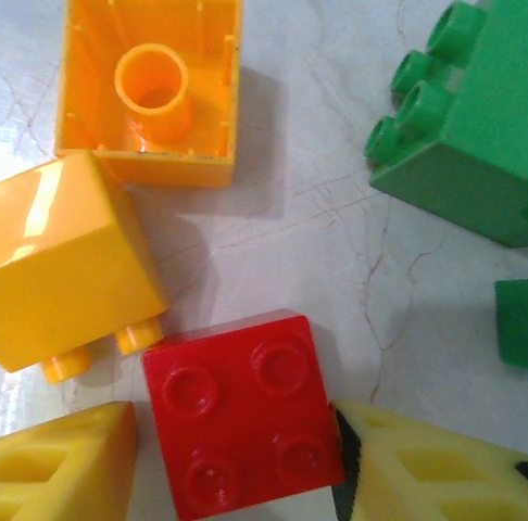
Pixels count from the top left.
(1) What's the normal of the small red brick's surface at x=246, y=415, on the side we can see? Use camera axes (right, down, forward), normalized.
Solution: (0.13, -0.06, -0.99)
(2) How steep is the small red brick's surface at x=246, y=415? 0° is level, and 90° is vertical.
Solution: 1 degree.
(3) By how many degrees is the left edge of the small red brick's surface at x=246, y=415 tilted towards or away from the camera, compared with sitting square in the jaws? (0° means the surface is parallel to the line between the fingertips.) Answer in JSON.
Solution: {"direction": "towards", "degrees": 3}
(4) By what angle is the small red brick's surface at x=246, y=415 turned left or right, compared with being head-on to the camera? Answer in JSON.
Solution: {"direction": "right", "degrees": 5}
